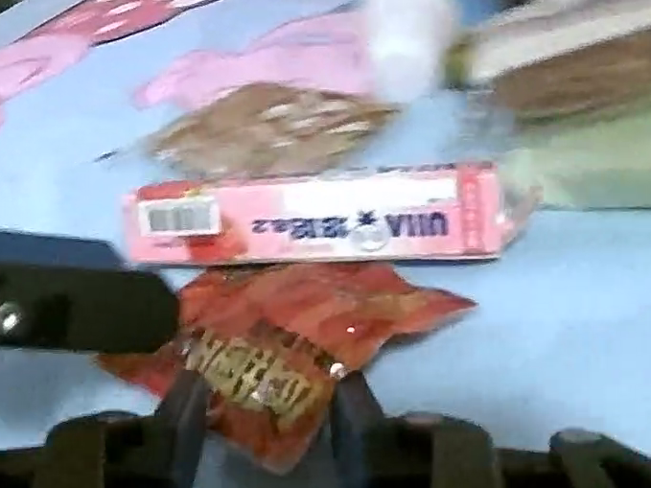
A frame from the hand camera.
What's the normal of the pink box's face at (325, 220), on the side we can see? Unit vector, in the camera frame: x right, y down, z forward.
[-0.25, 0.13, -0.96]
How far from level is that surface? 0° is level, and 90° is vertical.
61 degrees
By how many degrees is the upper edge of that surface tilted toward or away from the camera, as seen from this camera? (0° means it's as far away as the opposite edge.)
6 degrees toward
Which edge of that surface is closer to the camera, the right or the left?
right
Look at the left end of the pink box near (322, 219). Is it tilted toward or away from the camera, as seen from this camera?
away
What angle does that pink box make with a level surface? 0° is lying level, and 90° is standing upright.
0 degrees
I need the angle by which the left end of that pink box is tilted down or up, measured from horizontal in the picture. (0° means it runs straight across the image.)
3 degrees down
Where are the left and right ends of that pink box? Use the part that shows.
(124, 228) and (519, 210)
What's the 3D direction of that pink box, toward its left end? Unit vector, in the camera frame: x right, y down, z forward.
[-0.96, 0.03, 0.26]
